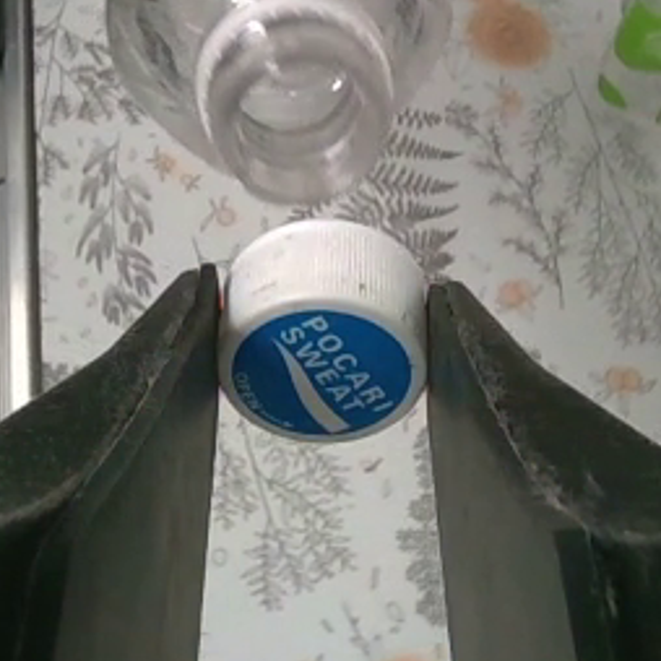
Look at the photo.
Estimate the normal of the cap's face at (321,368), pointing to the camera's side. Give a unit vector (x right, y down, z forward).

[0.01, 0.65, -0.76]

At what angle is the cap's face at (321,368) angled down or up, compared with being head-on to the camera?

42° down

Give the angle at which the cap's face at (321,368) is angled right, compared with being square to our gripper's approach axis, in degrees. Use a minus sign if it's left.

1

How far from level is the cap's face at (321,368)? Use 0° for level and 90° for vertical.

61°

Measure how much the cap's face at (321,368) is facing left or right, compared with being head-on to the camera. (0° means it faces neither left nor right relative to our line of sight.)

0°

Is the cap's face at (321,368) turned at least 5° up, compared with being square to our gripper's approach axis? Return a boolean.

true

